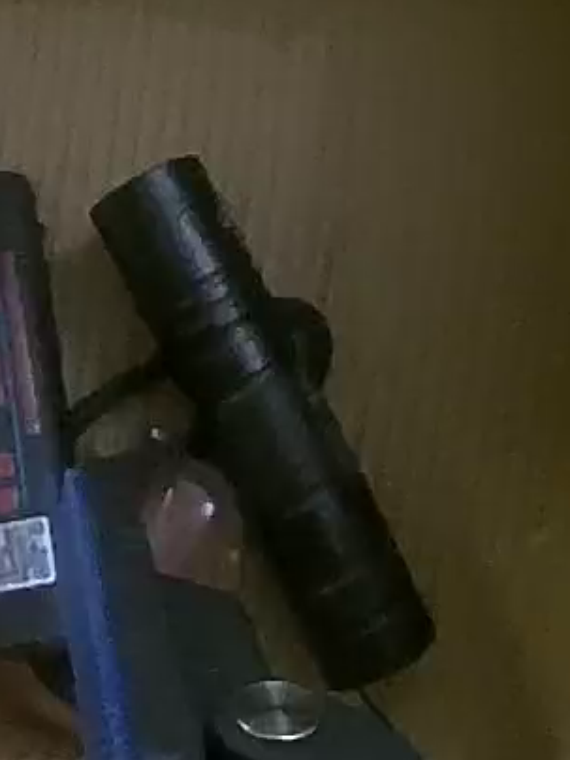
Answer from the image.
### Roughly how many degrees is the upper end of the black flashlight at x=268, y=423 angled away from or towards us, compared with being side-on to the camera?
3° towards

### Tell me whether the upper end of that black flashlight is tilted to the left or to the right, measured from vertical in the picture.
Left

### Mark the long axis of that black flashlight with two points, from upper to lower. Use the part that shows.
x=136, y=177 and x=393, y=671

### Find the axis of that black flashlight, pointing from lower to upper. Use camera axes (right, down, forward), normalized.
x=-0.47, y=-0.88, z=-0.02

